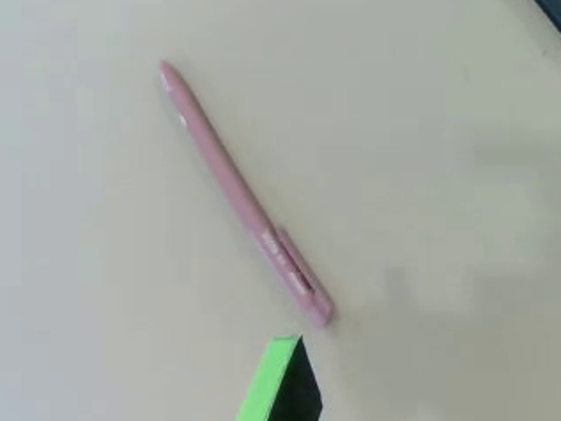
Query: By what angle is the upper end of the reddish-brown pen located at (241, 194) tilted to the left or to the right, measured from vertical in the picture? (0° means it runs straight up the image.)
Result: Left by 33°
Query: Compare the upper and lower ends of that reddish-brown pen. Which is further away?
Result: Upper
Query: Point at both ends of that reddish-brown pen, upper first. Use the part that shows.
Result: (160, 61) and (329, 322)
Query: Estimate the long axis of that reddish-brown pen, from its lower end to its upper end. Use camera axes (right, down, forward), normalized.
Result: [-0.54, -0.80, 0.27]
